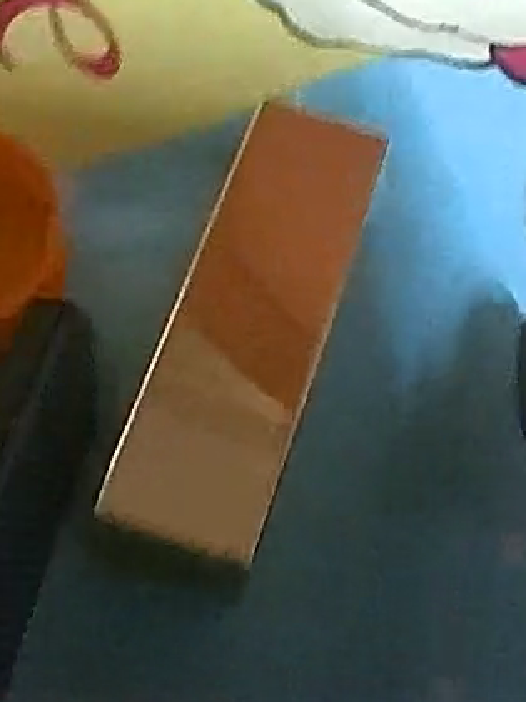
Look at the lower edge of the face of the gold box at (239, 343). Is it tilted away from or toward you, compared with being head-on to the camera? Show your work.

Normal (right, down, forward): [0.14, -0.38, -0.92]
Result: toward

